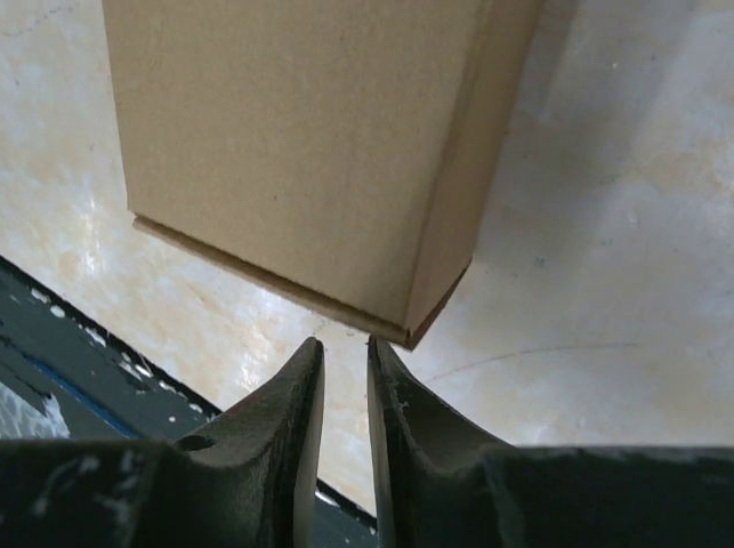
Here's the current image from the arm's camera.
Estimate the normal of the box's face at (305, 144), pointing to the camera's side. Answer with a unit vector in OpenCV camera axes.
[-0.44, 0.38, -0.81]
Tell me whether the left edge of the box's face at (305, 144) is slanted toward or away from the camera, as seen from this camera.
away
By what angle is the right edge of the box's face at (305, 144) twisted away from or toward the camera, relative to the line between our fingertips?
28 degrees toward
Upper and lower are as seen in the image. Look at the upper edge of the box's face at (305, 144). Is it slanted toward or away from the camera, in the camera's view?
toward
